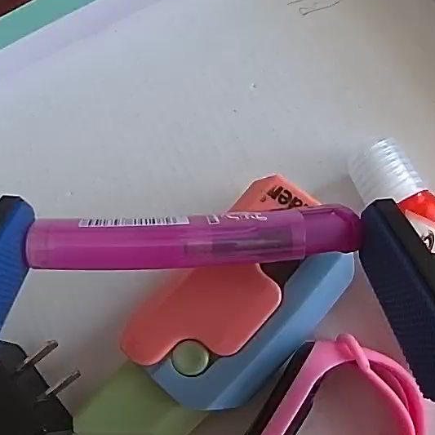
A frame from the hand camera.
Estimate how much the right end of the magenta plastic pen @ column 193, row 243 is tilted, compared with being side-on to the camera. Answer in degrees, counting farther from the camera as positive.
6
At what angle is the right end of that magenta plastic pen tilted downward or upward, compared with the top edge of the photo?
4 deg up.
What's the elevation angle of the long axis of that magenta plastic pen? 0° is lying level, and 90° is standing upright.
17 deg.
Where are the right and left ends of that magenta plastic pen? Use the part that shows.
column 360, row 225 and column 26, row 247
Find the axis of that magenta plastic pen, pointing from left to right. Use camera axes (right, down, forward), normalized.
[0.99, -0.07, 0.15]
